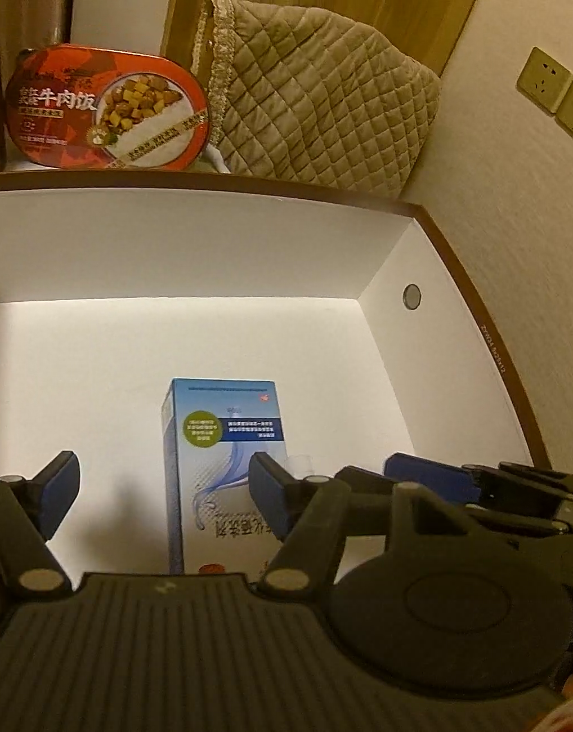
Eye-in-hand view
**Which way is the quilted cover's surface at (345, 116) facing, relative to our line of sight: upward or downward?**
Down.

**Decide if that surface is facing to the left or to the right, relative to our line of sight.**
Right.

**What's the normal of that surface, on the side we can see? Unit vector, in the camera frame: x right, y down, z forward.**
(0.48, 0.76, -0.44)

